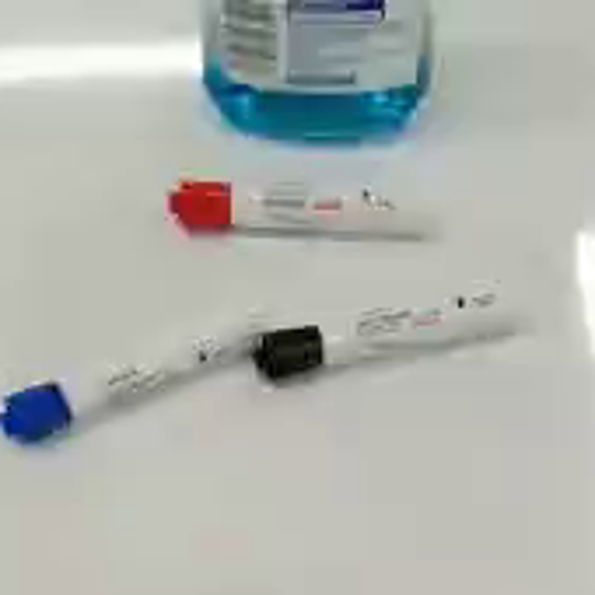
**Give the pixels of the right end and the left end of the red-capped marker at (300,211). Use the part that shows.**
(430,220) and (169,203)

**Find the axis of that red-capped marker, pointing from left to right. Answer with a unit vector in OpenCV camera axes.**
[1.00, 0.06, -0.03]

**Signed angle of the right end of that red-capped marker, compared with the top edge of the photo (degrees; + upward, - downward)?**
-4

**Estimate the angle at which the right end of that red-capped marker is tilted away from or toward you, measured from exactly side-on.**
Toward me by 2°.

